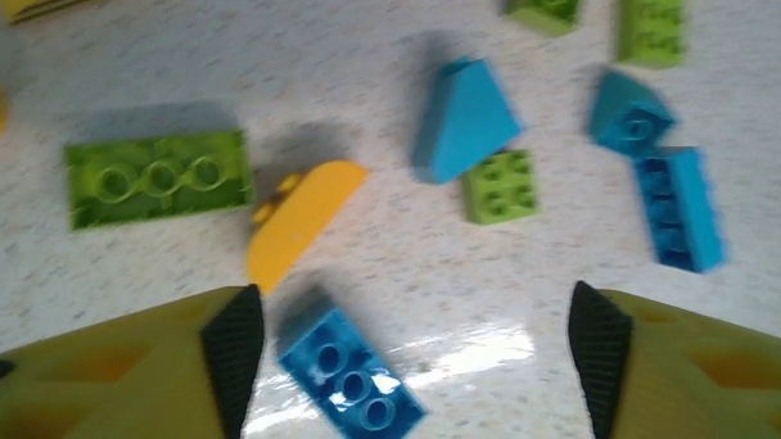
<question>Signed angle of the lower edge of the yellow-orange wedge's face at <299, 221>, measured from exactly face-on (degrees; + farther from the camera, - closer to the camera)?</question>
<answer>8</answer>
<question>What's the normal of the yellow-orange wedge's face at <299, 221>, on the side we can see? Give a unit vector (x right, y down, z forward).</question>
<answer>x=0.28, y=0.13, z=-0.95</answer>
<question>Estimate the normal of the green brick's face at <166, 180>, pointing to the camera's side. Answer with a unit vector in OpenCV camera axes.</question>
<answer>x=0.28, y=0.12, z=-0.95</answer>
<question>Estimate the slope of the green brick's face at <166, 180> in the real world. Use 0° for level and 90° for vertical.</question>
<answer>1 degree</answer>
